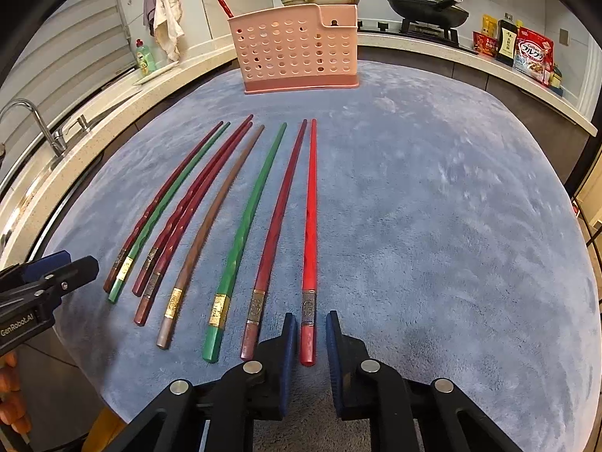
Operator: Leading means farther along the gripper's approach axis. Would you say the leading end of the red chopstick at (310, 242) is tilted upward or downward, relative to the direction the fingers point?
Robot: Upward.
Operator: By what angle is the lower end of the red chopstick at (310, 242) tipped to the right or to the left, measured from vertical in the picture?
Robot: 2° to the left.
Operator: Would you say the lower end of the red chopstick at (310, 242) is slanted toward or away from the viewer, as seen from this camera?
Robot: Toward the viewer.
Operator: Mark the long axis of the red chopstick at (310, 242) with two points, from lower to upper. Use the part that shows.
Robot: (307, 366) and (314, 119)
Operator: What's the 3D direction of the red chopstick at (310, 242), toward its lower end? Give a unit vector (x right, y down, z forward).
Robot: [-0.05, 0.77, -0.63]
